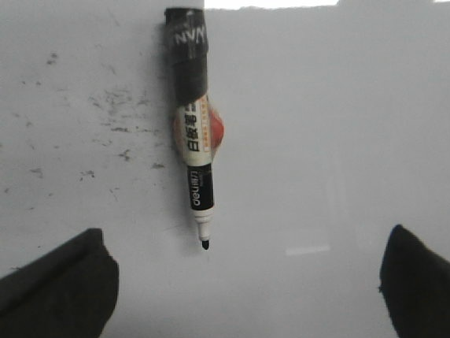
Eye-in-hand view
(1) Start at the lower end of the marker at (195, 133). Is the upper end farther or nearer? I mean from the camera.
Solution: Nearer.
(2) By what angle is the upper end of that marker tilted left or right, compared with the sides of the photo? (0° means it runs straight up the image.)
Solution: Left by 5°.
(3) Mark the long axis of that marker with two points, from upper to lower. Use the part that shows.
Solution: (183, 7) and (206, 249)
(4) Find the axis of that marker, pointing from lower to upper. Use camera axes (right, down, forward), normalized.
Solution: [-0.06, -0.93, -0.35]
